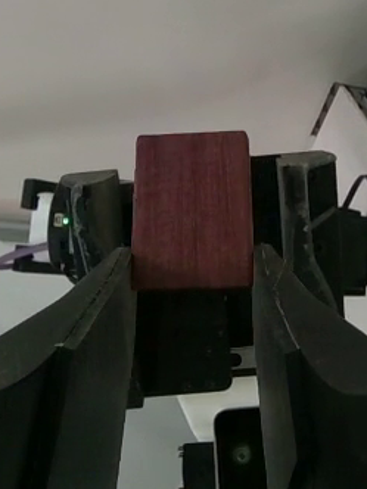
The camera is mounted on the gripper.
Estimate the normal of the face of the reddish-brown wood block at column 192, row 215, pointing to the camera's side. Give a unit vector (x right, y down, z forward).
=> (-0.06, -0.26, -0.96)
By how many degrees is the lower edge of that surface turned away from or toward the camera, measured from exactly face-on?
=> toward the camera by 18 degrees
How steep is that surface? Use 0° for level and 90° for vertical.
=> 71 degrees
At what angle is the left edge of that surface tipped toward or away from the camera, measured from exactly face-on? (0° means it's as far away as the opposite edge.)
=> away from the camera by 3 degrees
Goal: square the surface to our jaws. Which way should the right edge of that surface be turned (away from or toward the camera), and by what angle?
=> 0 degrees
